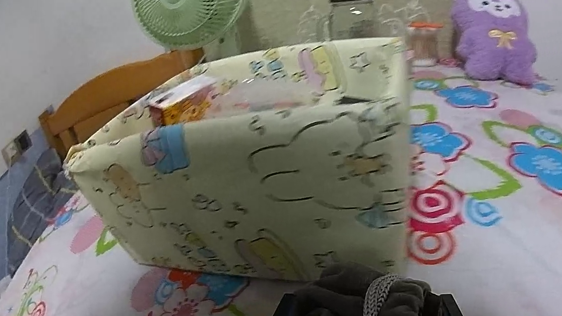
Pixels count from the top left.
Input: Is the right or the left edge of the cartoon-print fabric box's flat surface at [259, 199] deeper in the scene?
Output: left
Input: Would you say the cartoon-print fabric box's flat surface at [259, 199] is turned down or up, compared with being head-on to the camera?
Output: down
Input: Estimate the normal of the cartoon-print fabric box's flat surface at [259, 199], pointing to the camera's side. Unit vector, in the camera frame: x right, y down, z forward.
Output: (-0.30, 0.54, -0.79)
